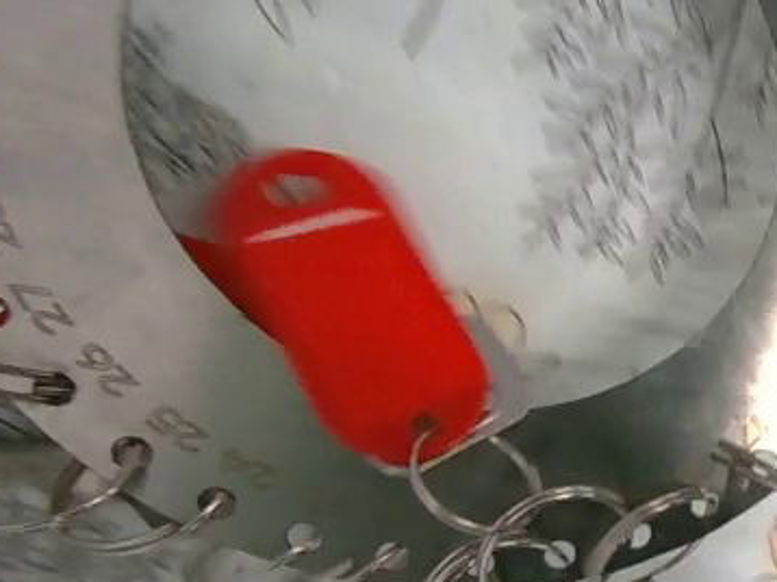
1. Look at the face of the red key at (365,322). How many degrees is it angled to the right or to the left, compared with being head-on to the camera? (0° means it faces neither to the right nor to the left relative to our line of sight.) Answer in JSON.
{"direction": "left", "degrees": 6}
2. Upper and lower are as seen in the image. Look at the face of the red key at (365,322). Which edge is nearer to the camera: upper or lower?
lower
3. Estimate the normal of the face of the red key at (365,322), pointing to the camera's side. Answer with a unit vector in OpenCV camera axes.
x=-0.08, y=-0.31, z=-0.95
